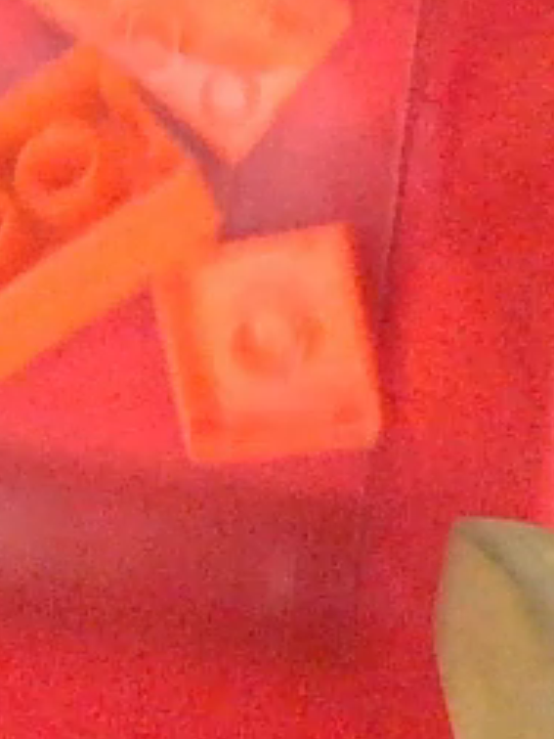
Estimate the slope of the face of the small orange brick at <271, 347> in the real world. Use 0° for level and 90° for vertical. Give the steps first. Normal (right, down, forward): [0.07, 0.19, -0.98]
Up: [0.12, 0.13, -0.98]
Result: 4 deg
